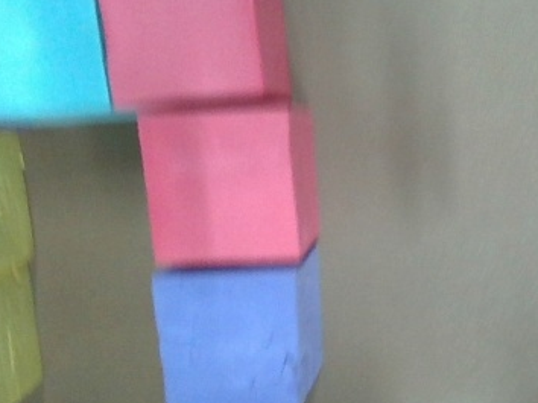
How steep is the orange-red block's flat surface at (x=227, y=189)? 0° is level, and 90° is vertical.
1°
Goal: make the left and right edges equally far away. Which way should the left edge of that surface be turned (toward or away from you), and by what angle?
turn it 16° toward me
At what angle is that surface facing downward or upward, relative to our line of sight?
6° down
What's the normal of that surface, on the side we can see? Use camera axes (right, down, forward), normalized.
(-0.21, 0.11, -0.97)
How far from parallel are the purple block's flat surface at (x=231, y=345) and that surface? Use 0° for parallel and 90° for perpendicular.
3°
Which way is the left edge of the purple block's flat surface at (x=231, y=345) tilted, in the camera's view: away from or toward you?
away
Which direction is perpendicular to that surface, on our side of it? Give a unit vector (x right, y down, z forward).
(-0.20, 0.07, -0.98)
